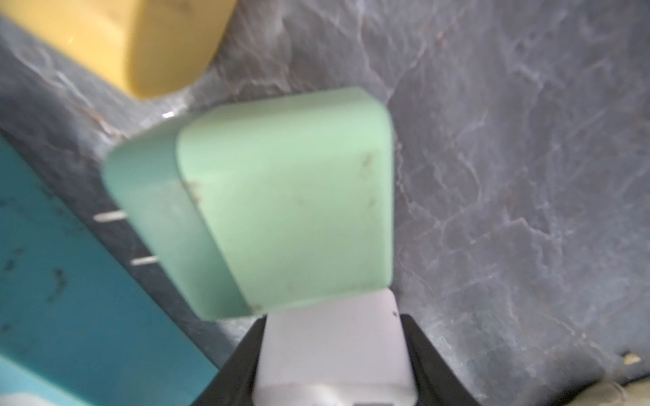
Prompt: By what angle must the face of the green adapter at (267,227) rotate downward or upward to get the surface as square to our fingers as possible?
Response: Turn it 4° upward

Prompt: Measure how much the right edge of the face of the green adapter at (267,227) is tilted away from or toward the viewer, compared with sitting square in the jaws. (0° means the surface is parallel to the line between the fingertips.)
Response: 5° away from the viewer

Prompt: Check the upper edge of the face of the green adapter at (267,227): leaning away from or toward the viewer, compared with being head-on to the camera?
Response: Toward the viewer

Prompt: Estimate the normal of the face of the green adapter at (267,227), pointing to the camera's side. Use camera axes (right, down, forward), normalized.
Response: [0.08, 0.52, -0.85]

